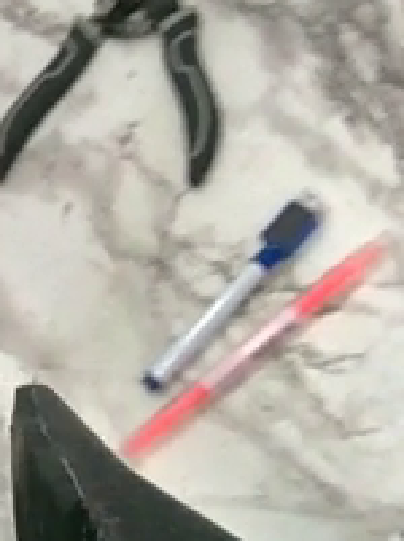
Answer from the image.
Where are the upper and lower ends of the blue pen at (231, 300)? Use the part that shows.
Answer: (313, 206) and (151, 390)
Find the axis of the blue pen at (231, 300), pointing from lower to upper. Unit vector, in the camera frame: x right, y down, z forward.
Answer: (0.65, -0.75, 0.15)
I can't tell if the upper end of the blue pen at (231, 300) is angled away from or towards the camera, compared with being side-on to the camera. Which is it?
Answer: Away from the camera.
